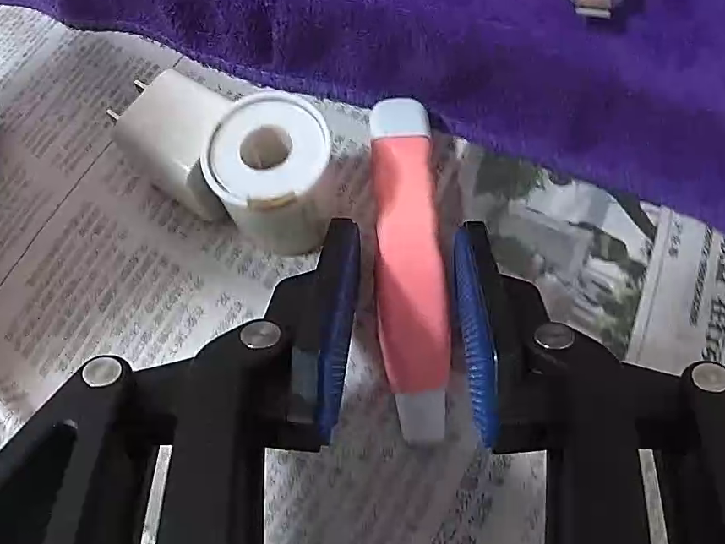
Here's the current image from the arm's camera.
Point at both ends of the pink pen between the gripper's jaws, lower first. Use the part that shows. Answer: column 422, row 445 and column 395, row 99
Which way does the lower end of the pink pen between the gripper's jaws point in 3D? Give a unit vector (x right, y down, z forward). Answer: (0.04, 0.96, -0.29)
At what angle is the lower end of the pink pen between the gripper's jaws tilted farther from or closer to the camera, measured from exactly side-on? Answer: 18° closer to the camera
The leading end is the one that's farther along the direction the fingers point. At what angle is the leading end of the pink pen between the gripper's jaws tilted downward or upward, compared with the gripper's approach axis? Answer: 40° upward
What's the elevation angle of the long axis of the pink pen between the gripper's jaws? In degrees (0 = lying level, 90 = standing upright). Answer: 3°
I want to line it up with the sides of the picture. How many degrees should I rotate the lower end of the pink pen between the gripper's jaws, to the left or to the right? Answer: Turn it 5° to the left
